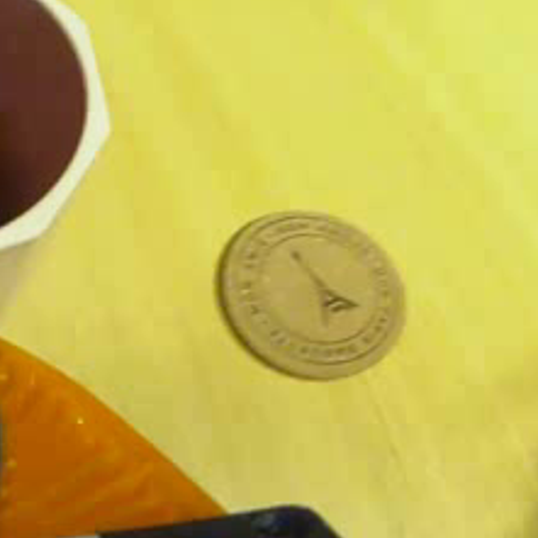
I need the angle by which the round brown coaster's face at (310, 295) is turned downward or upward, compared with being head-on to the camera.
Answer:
27 degrees upward
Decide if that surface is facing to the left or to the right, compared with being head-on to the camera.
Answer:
to the right
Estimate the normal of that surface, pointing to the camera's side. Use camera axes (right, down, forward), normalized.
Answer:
(0.47, -0.42, -0.78)
